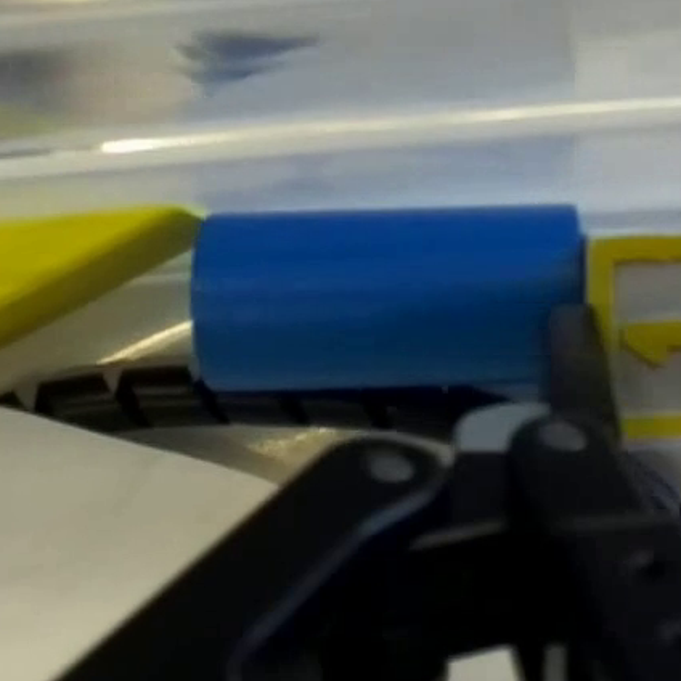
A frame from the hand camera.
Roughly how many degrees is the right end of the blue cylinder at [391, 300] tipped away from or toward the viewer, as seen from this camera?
7 degrees toward the viewer

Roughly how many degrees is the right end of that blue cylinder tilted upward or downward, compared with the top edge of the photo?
2 degrees upward

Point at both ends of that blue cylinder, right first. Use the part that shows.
[587, 294] and [191, 306]

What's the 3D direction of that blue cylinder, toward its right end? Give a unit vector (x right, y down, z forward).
x=0.99, y=-0.03, z=-0.16

